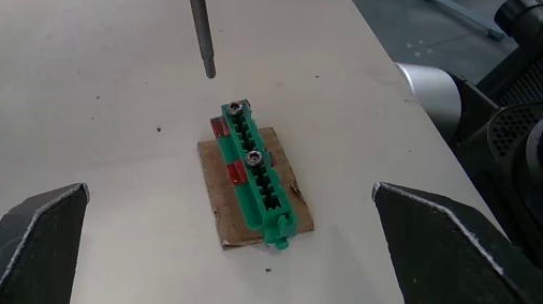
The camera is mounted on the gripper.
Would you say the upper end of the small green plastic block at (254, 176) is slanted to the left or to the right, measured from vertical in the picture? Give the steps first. Ends: upper (226, 104); lower (282, 249)
Result: Left.
